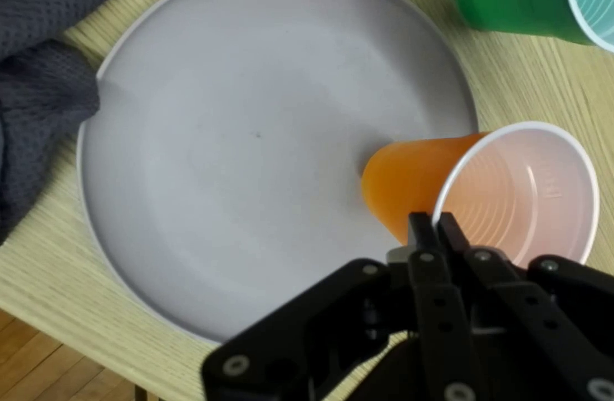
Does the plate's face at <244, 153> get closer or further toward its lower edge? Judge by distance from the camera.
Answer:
Further
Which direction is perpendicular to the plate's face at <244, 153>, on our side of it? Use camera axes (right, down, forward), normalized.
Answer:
x=0.19, y=0.33, z=-0.93
